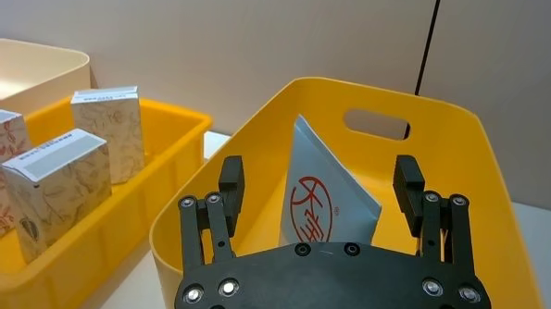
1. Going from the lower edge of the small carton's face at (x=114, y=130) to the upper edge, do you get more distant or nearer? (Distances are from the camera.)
nearer
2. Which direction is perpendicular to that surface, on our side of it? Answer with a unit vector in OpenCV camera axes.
x=0.35, y=0.50, z=-0.79
